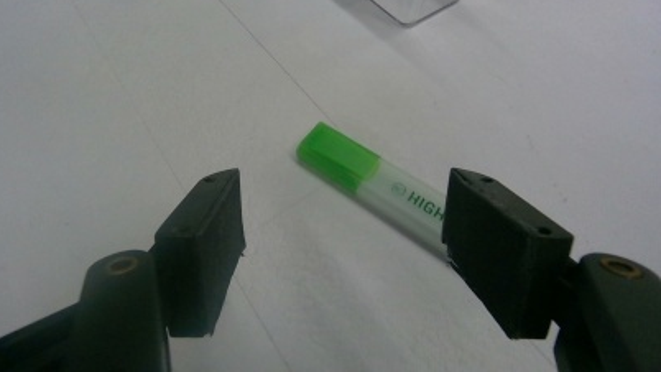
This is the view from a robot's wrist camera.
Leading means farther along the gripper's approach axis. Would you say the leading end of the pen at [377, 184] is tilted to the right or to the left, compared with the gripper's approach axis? left
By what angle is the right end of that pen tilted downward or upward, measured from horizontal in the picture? 34° down
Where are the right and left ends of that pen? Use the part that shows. [455, 236] and [306, 135]
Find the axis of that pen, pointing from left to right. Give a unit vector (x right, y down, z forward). x=0.80, y=0.56, z=-0.21
